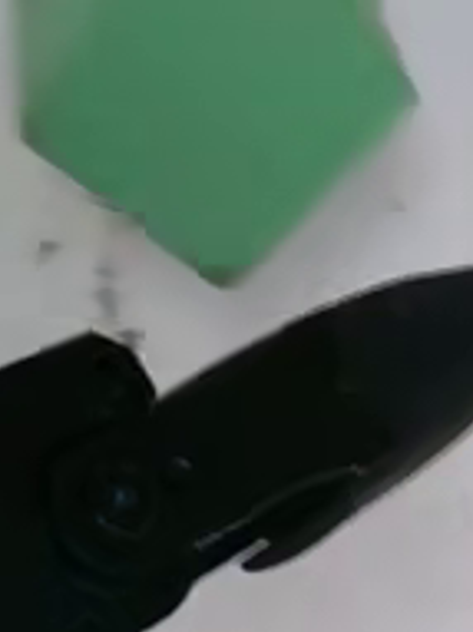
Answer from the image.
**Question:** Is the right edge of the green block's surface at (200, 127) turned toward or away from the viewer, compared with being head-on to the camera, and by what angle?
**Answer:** 6 deg away from the viewer

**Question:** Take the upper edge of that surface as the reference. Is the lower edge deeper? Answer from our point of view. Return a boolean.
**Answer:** true

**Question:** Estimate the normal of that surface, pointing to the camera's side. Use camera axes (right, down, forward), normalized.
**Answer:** x=0.11, y=0.58, z=-0.81

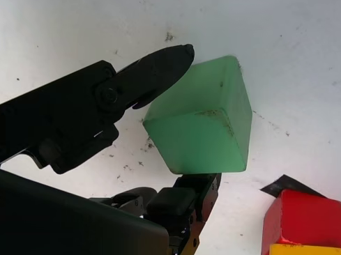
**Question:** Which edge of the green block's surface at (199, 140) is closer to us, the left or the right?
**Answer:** the right edge

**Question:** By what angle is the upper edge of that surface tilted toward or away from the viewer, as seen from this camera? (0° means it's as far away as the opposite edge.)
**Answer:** 44 deg toward the viewer

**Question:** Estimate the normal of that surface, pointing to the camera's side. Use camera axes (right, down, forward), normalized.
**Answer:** x=-0.27, y=0.65, z=-0.71

